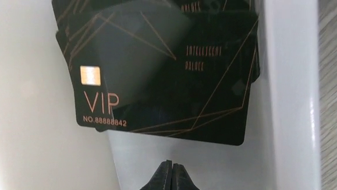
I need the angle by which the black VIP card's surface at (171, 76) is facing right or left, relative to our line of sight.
left by 13 degrees

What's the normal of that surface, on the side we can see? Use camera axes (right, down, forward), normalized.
x=-0.23, y=0.20, z=-0.95

